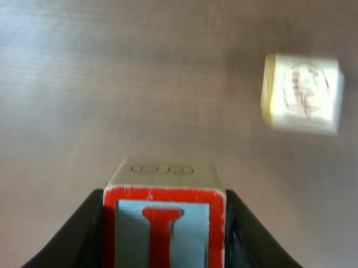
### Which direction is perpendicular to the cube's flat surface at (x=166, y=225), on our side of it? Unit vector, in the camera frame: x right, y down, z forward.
(0.01, 0.18, -0.98)

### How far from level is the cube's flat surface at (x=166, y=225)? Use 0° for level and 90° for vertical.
5 degrees

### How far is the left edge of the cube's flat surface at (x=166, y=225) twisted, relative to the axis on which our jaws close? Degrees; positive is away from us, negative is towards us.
1

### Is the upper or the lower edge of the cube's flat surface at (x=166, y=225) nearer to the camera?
upper

